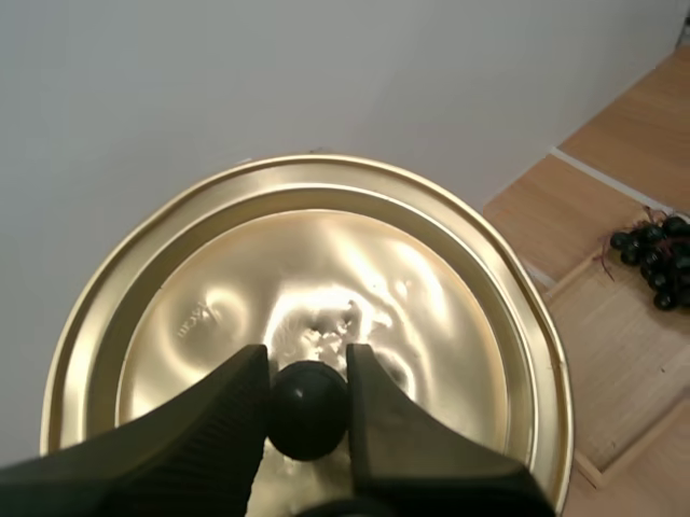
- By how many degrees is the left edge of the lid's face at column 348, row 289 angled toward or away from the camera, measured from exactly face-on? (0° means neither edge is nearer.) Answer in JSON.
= {"direction": "away", "degrees": 1}
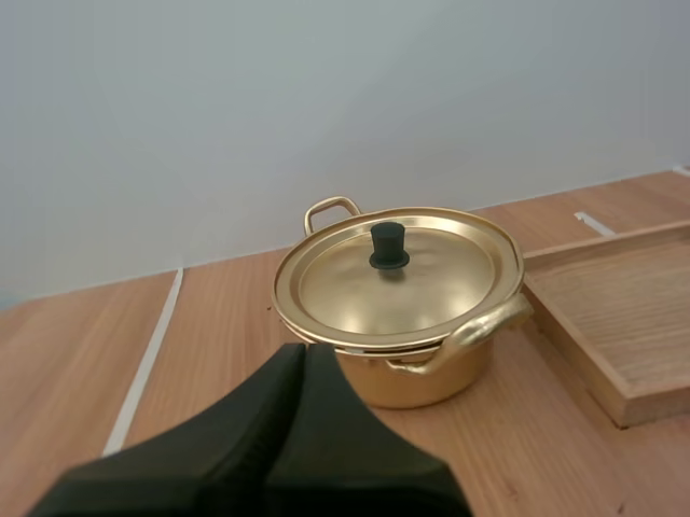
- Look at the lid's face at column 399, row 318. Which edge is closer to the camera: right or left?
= Right.
